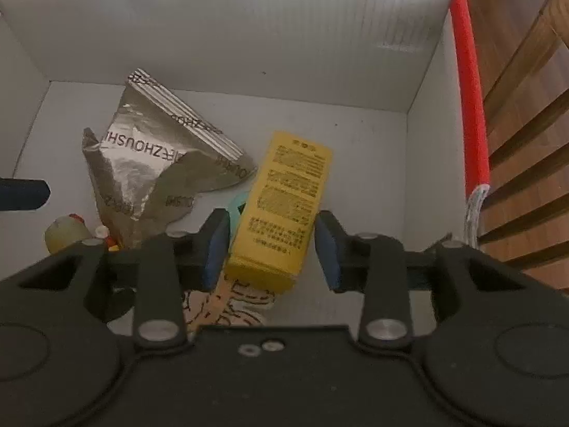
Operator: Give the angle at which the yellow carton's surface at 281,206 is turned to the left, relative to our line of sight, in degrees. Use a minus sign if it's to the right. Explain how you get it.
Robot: Normal (right, down, forward): (0.10, -0.33, -0.94)
Result: -6
